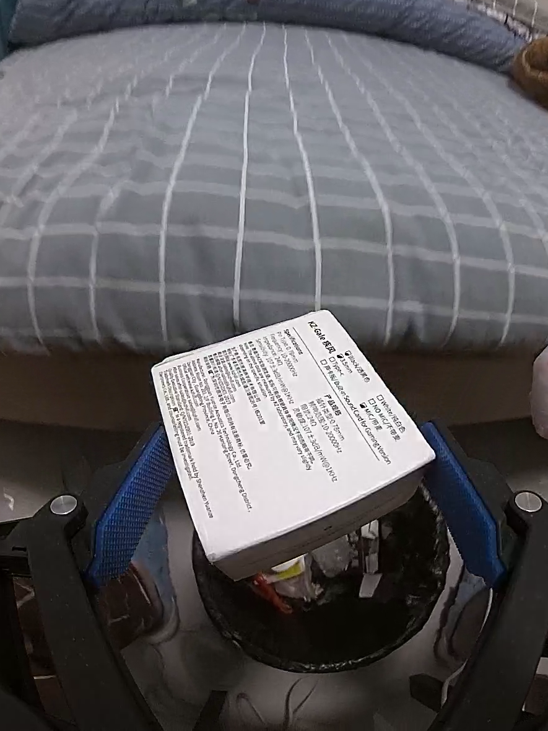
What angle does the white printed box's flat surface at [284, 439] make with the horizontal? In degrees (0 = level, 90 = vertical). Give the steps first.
Normal (right, down, forward): (-0.07, -0.63, -0.77)
Up: (0.07, -0.52, -0.85)
Result: 11 degrees

